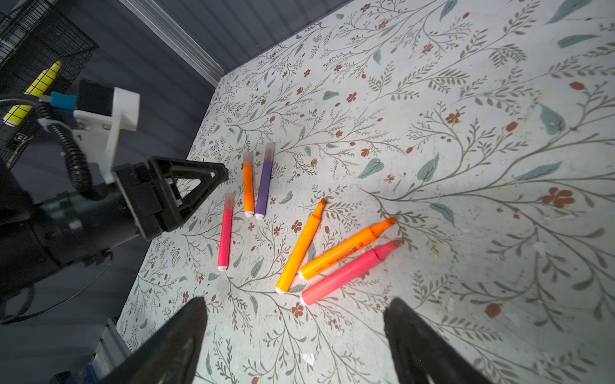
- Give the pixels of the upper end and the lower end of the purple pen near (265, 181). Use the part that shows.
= (271, 142) and (259, 219)
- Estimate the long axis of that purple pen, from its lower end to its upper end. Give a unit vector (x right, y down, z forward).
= x=0.05, y=-0.90, z=0.43
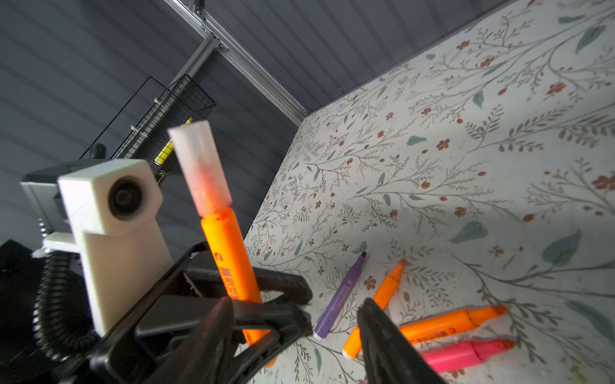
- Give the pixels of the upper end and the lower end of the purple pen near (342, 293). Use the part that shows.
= (365, 252) and (317, 339)
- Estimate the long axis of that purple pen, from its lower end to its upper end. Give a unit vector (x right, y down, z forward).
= x=0.54, y=-0.84, z=0.11
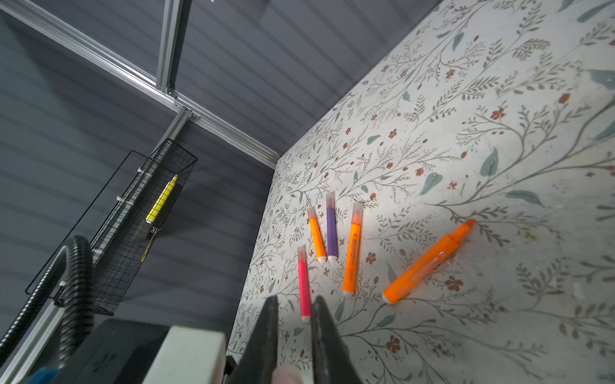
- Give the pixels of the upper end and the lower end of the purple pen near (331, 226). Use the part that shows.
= (329, 192) and (332, 261)
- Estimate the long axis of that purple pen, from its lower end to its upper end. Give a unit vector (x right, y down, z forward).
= x=0.03, y=-0.76, z=0.65
